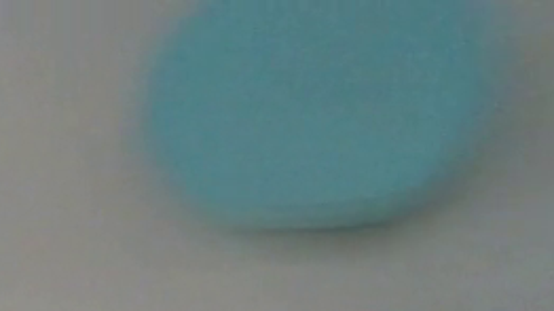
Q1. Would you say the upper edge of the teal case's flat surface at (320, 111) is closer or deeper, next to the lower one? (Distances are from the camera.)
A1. deeper

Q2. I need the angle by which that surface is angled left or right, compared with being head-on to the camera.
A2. left by 7 degrees

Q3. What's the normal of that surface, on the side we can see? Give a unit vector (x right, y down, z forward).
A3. (-0.16, -0.28, -0.95)

